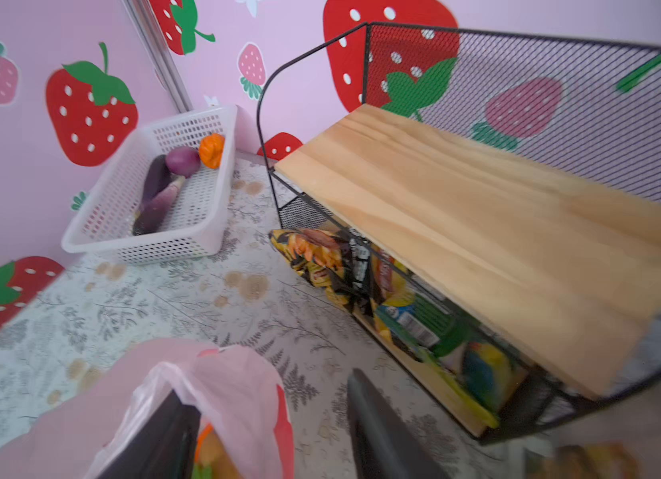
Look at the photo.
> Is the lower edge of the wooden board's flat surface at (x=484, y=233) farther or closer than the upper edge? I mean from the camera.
closer
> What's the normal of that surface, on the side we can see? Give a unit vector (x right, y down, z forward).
(-0.06, -0.62, -0.79)
